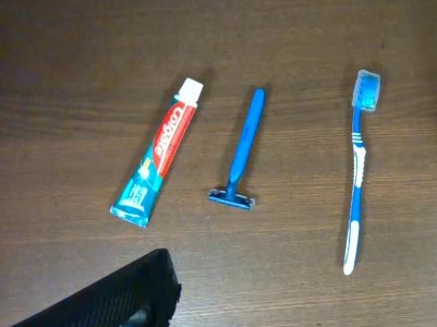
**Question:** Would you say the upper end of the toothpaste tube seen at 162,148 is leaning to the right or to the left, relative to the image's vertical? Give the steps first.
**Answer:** Ends: upper 197,81; lower 125,222
Result: Right

